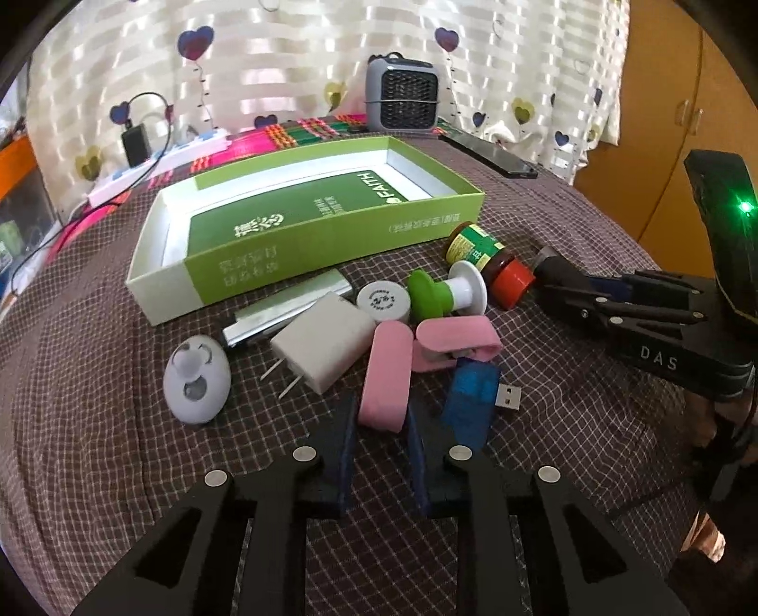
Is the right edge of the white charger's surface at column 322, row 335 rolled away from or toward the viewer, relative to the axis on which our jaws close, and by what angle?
4° away.

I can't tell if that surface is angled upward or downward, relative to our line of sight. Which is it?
Up.

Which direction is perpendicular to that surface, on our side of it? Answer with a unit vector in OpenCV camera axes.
x=0.08, y=-0.62, z=-0.78

